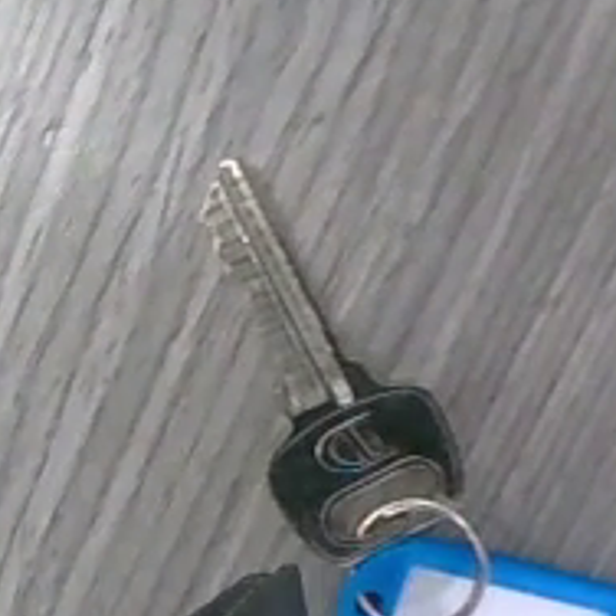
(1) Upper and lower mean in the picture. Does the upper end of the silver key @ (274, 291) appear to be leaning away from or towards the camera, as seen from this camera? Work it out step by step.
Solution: Ends: upper (212, 165); lower (333, 411)
Axis, lower to upper (right, down, forward): (-0.42, -0.89, -0.20)
Result: Towards
